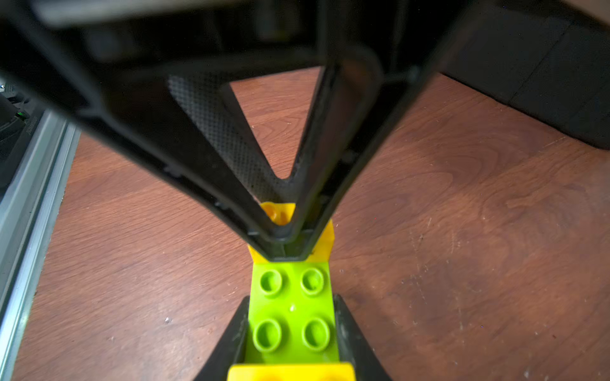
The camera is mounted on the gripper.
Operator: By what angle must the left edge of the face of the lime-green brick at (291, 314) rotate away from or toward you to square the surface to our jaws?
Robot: 0 degrees
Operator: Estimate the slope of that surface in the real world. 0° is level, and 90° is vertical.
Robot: 7 degrees
